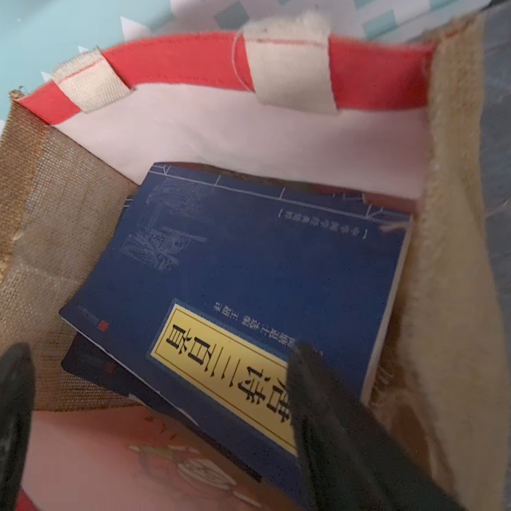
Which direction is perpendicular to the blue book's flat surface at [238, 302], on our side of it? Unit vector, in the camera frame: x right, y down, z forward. x=-0.30, y=-0.39, z=-0.87
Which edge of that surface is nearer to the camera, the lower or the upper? The lower edge.
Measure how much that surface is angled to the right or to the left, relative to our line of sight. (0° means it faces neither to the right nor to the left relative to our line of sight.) To the left by 20°.
